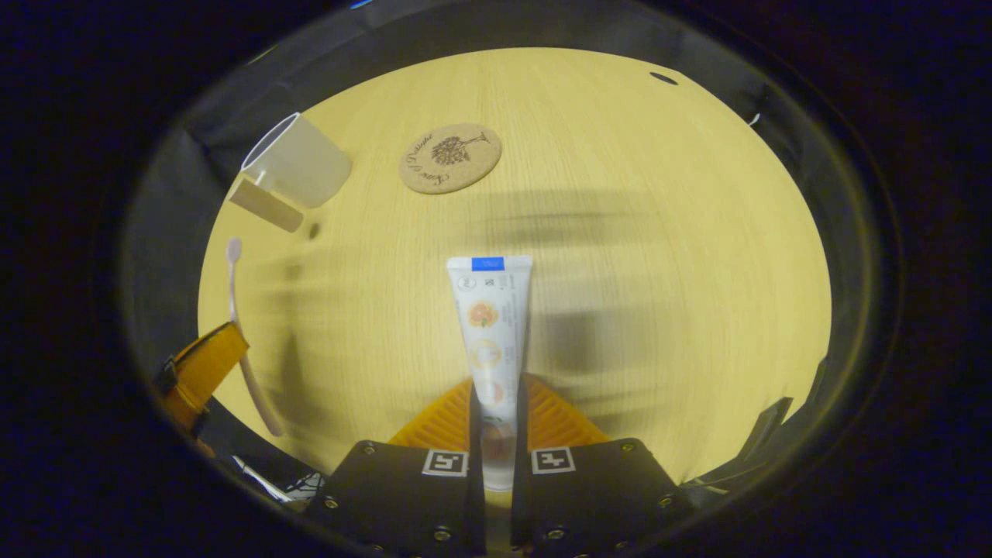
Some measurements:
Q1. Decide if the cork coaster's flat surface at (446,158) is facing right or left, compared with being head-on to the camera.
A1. left

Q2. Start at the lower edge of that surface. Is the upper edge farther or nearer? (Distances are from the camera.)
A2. farther

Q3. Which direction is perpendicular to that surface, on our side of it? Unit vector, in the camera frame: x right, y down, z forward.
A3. [-0.15, -0.23, -0.96]

